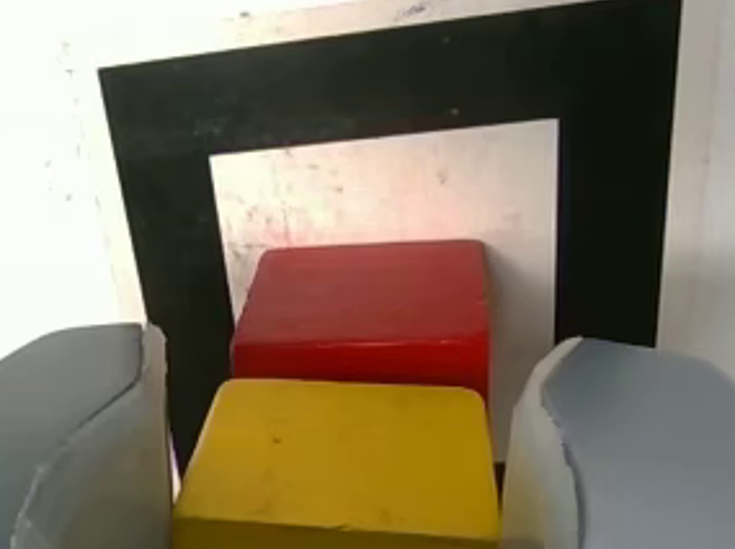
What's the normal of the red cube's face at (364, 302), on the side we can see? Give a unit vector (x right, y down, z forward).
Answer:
x=-0.04, y=-0.92, z=-0.38
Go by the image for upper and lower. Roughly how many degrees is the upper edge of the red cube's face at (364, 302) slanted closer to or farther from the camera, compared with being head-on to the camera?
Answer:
66° farther from the camera
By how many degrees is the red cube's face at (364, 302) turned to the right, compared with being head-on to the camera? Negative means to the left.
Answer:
-5
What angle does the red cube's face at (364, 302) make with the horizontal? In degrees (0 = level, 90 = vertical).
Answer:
89°
